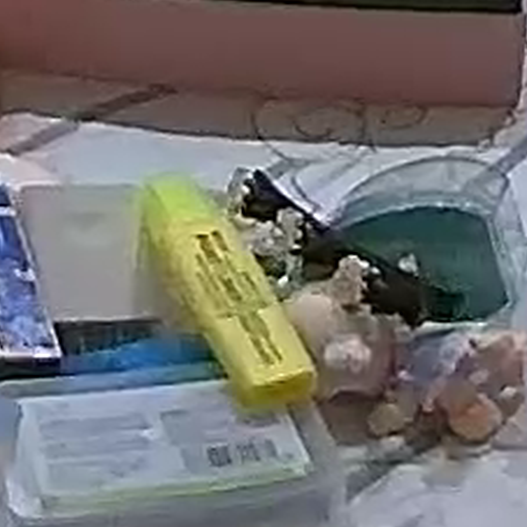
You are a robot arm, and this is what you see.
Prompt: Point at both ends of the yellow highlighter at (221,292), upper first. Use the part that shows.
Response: (154,176) and (290,406)

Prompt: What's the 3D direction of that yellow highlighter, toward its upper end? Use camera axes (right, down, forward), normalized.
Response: (-0.37, -0.66, 0.66)

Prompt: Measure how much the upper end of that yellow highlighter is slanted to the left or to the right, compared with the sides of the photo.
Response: To the left by 31 deg.

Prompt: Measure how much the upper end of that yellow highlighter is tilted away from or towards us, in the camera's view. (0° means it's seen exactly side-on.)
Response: Away from us by 41 deg.

